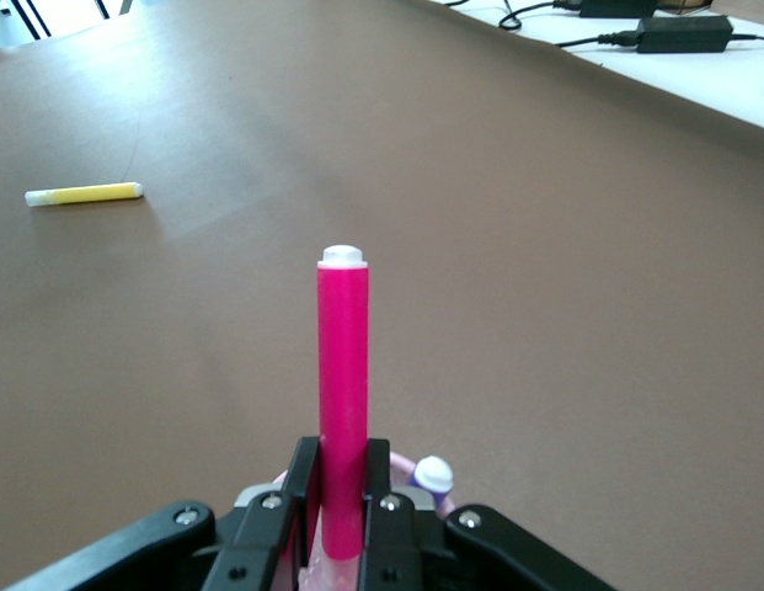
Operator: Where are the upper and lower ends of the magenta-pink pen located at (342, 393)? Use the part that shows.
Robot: (342, 245) and (343, 559)
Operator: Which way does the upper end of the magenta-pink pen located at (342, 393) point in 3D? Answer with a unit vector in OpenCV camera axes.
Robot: (0.01, -0.99, -0.14)
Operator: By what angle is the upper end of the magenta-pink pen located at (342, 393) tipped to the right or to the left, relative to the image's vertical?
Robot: 0 deg
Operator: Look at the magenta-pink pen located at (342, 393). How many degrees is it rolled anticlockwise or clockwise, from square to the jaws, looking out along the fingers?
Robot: clockwise by 1 deg
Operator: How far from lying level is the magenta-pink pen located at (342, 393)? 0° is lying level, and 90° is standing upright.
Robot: 49 deg
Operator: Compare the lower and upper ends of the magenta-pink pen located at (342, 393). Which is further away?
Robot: lower
